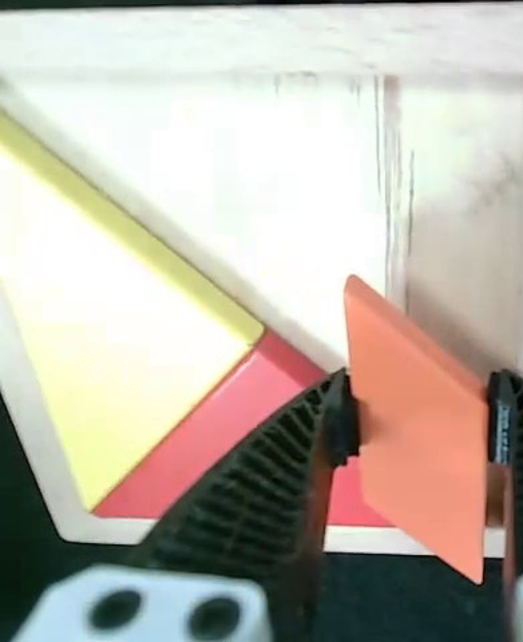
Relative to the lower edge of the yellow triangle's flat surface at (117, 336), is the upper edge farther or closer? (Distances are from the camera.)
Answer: Closer.
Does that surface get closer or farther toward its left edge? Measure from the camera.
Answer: Farther.
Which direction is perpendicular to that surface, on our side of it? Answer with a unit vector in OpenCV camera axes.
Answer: x=-0.27, y=0.46, z=-0.84
